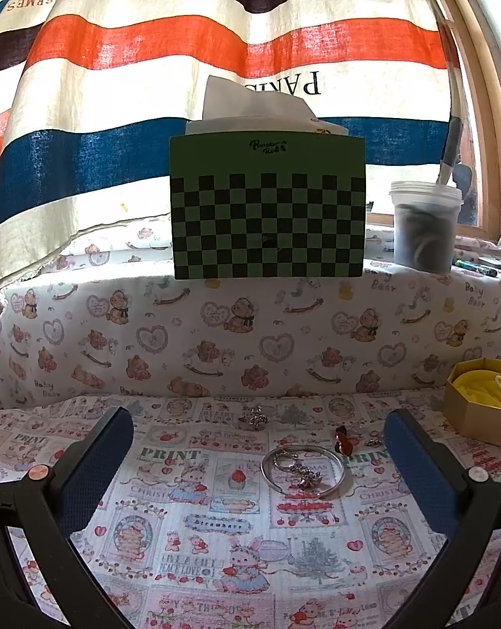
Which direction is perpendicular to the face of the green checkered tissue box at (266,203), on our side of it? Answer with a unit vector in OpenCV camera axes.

[0.00, 0.35, -0.94]

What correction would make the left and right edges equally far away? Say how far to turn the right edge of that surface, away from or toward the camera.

Turn it toward the camera by 3°

